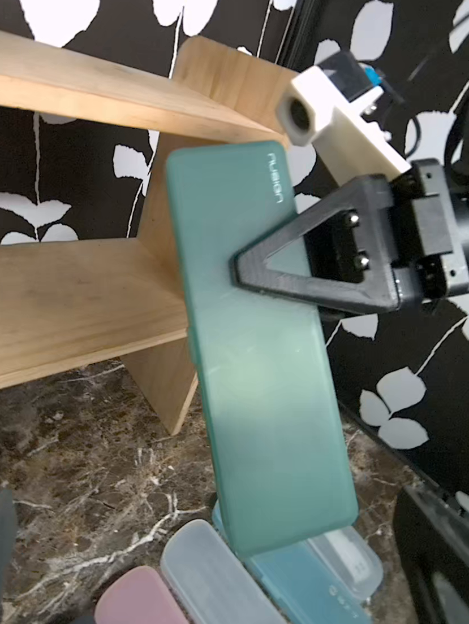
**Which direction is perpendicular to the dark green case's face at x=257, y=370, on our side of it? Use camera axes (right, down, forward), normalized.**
[0.22, -0.10, -0.97]

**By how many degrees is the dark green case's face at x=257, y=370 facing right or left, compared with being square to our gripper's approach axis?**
right by 11°

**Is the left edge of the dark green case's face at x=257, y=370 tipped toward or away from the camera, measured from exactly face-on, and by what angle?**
toward by 16°

